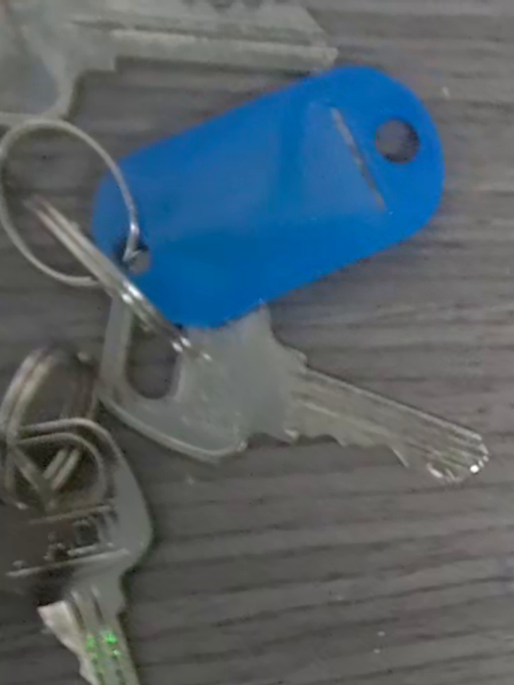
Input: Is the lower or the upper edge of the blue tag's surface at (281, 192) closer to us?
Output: Lower
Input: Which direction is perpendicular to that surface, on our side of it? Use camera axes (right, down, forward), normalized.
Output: [-0.11, -0.23, -0.97]
